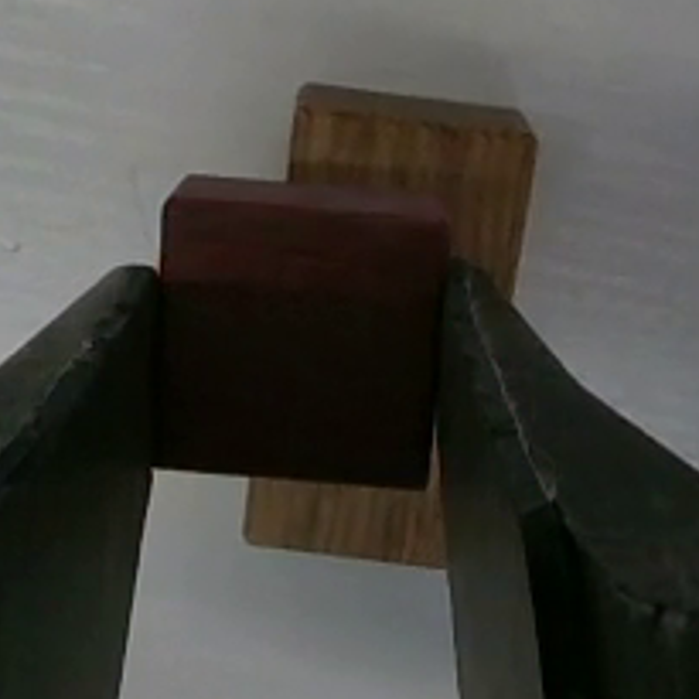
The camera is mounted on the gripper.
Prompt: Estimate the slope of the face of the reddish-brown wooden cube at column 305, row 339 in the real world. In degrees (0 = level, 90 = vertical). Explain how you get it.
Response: Normal (right, down, forward): x=-0.01, y=0.38, z=-0.92
Up: x=-0.01, y=0.39, z=-0.92
Result: 0°

